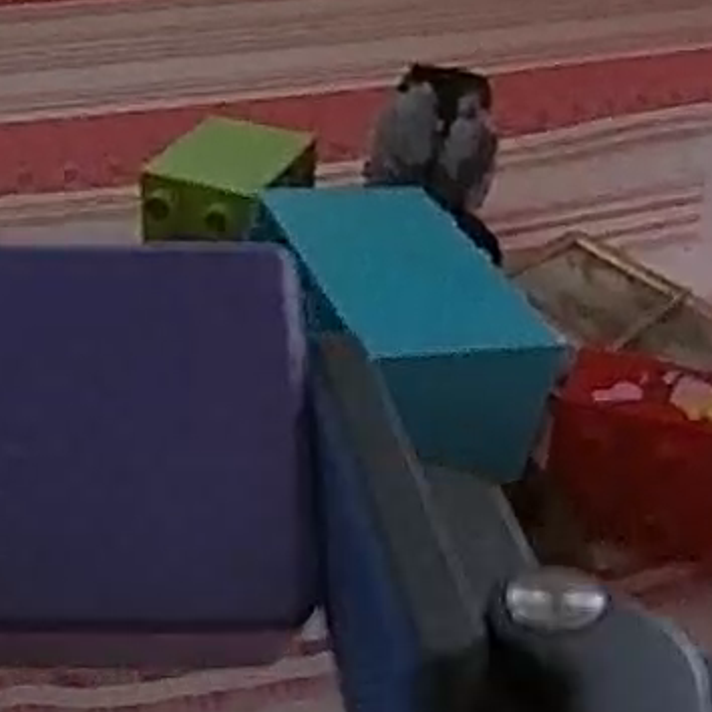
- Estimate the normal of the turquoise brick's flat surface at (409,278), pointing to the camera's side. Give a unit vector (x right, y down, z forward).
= x=0.18, y=-0.82, z=-0.54
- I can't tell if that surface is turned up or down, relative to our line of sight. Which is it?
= up
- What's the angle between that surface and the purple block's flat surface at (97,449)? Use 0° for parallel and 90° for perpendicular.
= 30 degrees
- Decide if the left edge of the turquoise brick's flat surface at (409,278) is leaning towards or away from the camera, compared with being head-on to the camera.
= towards
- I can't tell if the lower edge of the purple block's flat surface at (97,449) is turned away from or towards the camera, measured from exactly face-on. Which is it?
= towards
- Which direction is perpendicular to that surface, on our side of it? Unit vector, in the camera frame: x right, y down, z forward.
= x=0.18, y=-0.43, z=-0.88
